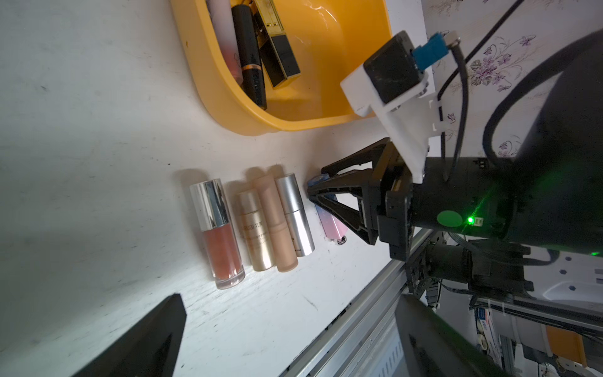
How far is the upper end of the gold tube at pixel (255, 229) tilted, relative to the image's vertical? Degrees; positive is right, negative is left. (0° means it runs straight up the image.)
-12

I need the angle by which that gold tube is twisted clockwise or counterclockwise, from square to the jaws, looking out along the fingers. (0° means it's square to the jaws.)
counterclockwise by 13 deg

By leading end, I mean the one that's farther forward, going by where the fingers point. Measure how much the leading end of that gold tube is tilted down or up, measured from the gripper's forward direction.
up by 65 deg

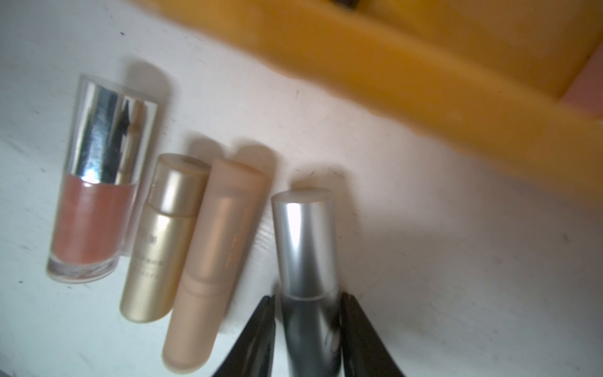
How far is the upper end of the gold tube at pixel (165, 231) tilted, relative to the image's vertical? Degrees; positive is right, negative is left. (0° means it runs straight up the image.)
16

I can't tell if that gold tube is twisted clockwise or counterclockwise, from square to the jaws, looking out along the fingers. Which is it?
clockwise

